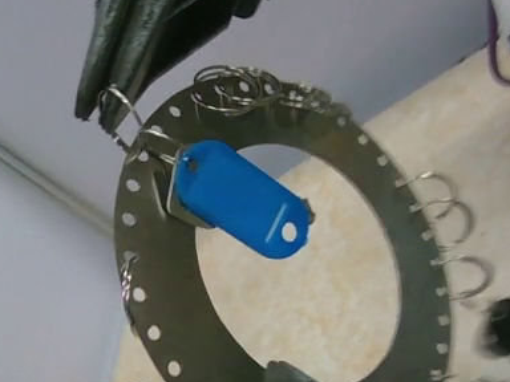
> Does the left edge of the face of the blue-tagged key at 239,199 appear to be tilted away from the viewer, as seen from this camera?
No.
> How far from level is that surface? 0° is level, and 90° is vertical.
82°.
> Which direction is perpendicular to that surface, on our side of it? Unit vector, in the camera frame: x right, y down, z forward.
(0.32, 0.18, -0.93)
